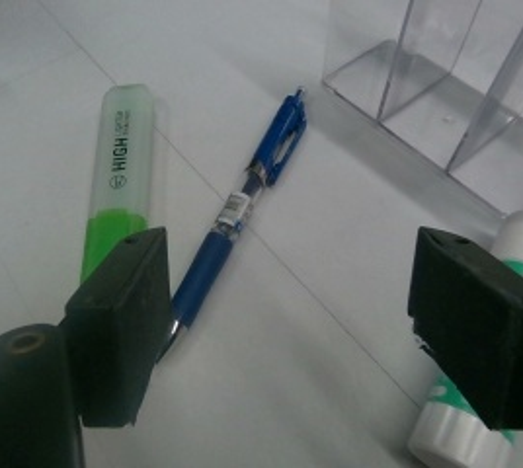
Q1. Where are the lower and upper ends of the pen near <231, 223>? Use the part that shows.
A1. <154, 355> and <308, 91>

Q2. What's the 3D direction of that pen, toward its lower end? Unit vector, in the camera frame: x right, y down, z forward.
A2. [-0.41, 0.78, -0.47]

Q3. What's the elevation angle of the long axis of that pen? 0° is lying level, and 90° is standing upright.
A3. 2 degrees.

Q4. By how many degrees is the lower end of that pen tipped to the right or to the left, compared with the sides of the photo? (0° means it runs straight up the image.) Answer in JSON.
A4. {"direction": "left", "degrees": 30}

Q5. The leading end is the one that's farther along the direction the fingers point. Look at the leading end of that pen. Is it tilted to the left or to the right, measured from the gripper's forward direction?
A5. Right.

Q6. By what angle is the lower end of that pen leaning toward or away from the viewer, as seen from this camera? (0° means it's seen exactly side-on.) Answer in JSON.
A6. {"direction": "toward", "degrees": 31}

